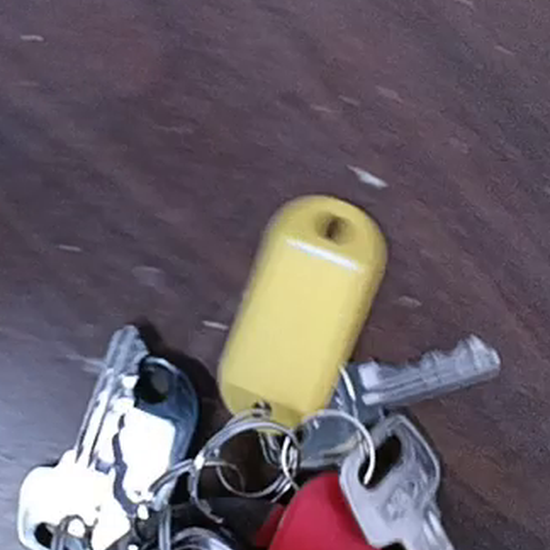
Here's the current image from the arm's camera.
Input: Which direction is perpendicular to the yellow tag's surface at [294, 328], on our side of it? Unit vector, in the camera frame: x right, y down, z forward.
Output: [-0.03, -0.15, -0.99]
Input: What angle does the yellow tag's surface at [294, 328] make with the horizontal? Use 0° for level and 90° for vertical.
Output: 6°.
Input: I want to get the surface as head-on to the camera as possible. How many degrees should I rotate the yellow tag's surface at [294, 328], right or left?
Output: 0°.
